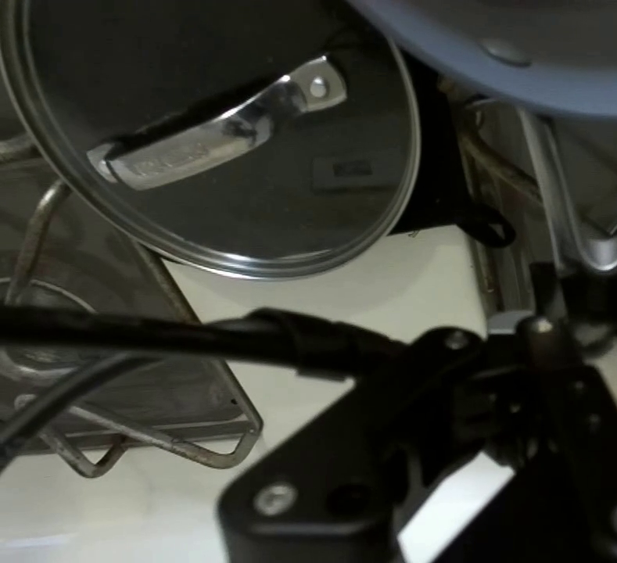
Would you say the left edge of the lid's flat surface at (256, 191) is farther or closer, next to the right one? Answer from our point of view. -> farther
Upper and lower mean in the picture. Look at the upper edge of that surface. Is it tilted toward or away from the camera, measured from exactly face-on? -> toward the camera
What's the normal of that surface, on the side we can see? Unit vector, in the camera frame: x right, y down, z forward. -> [-0.27, 0.61, -0.74]
